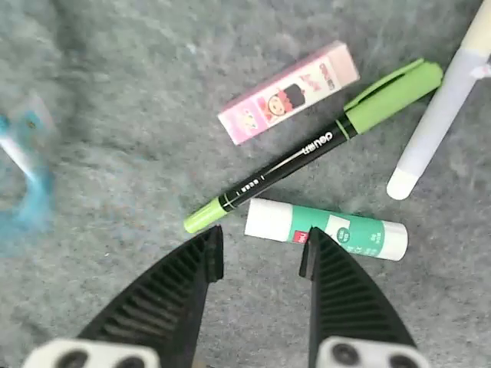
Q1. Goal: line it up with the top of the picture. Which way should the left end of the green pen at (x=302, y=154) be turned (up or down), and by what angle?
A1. turn it 33° up

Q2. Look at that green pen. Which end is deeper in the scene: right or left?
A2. left

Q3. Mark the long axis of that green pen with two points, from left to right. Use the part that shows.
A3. (x=185, y=230) and (x=439, y=66)

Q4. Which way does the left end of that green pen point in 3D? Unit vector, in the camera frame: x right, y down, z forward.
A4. (-0.79, 0.52, 0.31)

